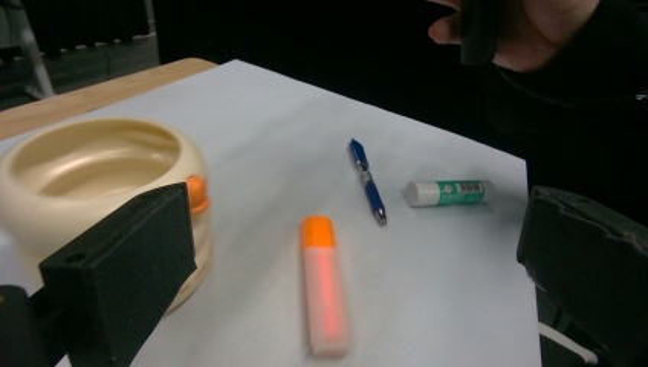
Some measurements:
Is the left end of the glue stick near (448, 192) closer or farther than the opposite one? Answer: Closer
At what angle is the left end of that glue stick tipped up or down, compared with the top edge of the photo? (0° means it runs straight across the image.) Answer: 3° down
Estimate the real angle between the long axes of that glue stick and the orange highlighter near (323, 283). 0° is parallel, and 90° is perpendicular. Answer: 83°
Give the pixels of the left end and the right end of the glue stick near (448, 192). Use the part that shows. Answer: (405, 194) and (494, 190)
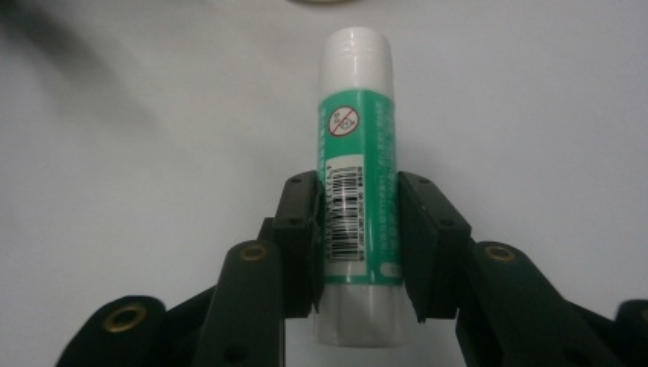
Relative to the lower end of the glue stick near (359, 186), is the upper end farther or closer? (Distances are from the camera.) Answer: Farther
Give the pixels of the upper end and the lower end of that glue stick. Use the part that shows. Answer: (351, 28) and (367, 346)
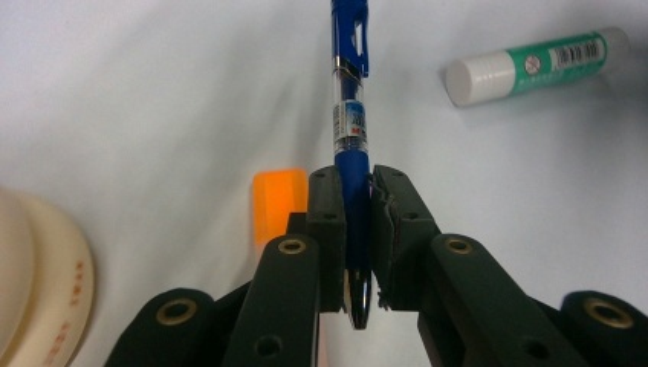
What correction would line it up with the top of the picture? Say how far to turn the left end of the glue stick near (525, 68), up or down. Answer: Turn it 13° up
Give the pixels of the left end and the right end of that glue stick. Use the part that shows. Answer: (446, 86) and (628, 44)
